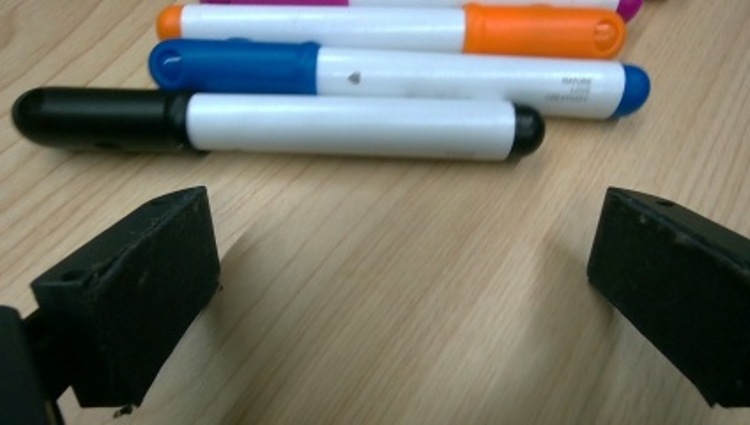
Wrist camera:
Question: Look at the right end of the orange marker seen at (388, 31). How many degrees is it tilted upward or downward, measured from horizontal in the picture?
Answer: down by 2°

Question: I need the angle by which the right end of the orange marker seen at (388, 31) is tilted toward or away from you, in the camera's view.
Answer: away by 2°

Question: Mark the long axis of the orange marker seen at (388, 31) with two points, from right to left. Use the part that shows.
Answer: (624, 40) and (156, 25)

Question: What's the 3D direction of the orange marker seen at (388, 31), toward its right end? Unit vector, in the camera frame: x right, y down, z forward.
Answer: (1.00, 0.03, 0.01)

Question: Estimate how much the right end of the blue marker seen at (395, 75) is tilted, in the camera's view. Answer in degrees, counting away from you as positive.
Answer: 5

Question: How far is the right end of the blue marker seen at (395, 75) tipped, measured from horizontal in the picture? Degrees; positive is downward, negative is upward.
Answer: 4

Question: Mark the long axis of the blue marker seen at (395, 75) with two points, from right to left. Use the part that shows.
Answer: (649, 92) and (149, 60)

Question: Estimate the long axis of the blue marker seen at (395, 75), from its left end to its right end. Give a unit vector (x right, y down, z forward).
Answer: (1.00, 0.05, 0.04)

